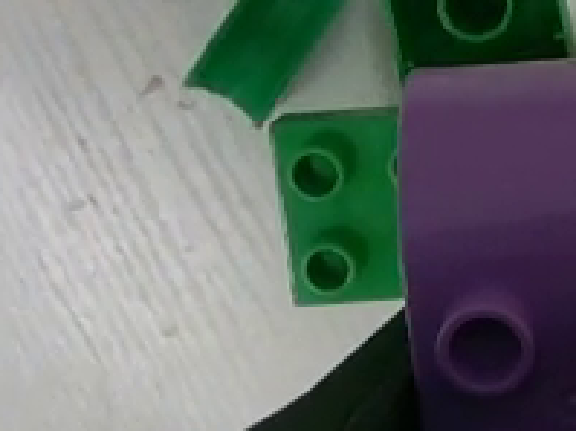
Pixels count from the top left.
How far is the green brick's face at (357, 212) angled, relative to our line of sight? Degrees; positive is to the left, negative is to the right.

6

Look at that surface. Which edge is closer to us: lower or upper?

Upper

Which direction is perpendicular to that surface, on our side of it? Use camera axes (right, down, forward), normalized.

[-0.15, 0.19, -0.97]

